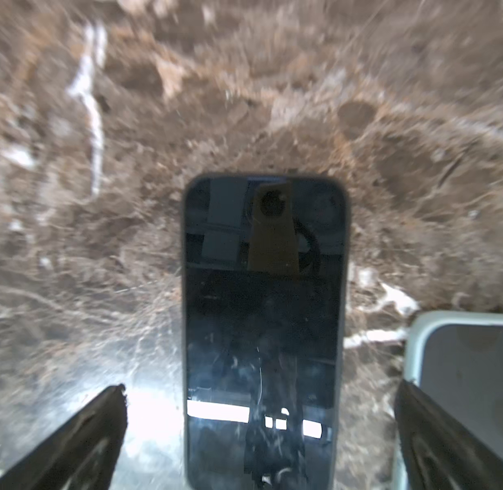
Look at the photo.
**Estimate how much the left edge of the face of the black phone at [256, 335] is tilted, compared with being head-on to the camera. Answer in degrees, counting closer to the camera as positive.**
-5

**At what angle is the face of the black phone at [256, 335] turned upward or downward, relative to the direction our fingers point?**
20 degrees up

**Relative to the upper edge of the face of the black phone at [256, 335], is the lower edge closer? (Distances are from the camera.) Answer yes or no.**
no

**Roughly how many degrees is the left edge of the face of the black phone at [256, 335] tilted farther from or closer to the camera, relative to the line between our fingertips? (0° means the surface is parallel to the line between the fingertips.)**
5 degrees farther

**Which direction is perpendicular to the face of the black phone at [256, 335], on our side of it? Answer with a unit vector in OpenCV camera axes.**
[-0.10, 0.13, -0.99]

